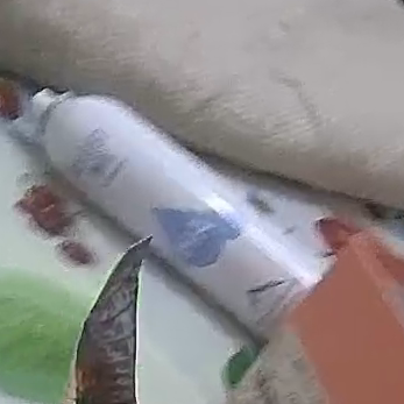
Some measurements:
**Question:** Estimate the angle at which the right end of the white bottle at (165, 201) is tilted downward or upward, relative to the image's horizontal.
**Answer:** downward by 39°

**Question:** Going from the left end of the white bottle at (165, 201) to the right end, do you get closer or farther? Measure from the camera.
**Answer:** closer

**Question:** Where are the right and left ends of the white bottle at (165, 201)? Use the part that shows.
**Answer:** (293, 310) and (33, 96)

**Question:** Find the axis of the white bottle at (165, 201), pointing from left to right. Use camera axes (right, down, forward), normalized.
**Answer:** (0.76, 0.63, -0.14)

